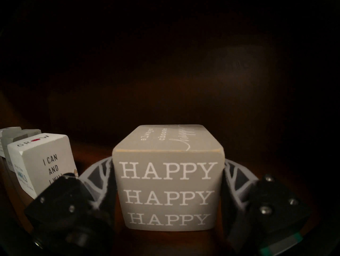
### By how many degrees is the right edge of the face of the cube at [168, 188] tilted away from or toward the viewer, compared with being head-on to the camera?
2 degrees toward

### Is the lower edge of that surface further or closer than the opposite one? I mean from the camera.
further

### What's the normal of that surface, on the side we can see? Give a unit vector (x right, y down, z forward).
(-0.01, 0.24, -0.97)

